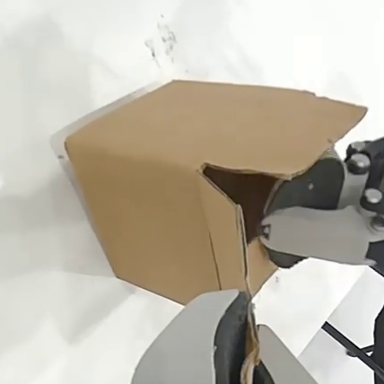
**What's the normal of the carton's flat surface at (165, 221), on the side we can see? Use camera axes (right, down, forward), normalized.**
[-0.65, 0.39, -0.66]

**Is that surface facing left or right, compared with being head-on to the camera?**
Left.

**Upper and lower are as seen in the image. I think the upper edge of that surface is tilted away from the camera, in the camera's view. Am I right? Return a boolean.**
False

